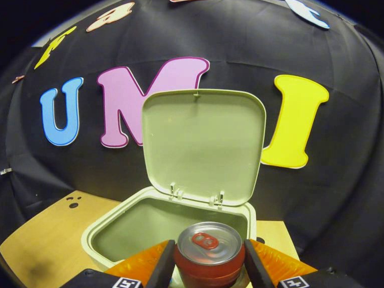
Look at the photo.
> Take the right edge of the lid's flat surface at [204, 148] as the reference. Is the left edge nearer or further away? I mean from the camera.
further away
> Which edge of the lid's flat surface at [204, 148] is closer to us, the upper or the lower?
upper
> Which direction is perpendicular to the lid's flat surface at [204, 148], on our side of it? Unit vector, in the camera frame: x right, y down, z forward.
(-0.39, 0.22, -0.90)
